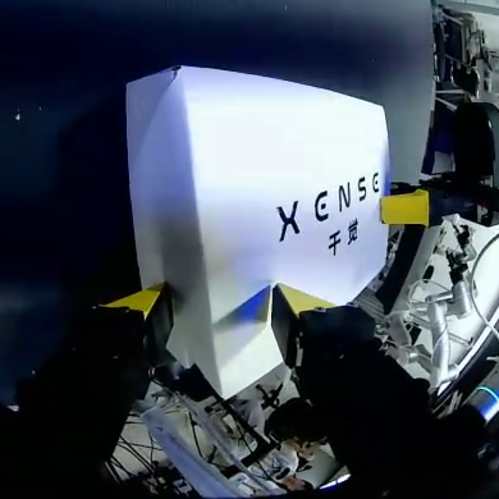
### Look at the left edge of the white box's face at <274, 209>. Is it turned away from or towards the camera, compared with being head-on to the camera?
Towards the camera.

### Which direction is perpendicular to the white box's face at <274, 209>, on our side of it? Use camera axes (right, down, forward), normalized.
(0.67, 0.20, -0.71)

